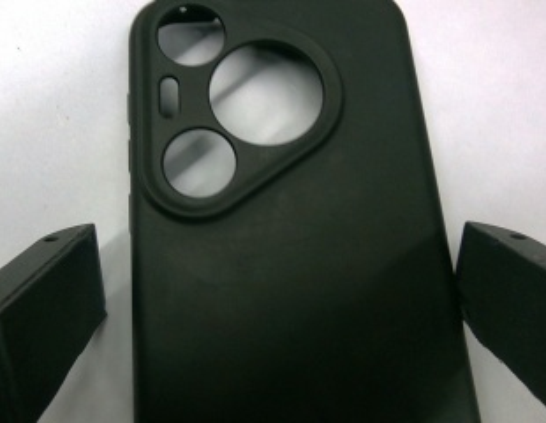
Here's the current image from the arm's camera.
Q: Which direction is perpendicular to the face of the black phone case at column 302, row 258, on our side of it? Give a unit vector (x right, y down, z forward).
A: [0.09, -0.18, -0.98]
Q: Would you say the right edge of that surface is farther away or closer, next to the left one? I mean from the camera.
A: farther away
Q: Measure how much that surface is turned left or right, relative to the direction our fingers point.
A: 2 deg right
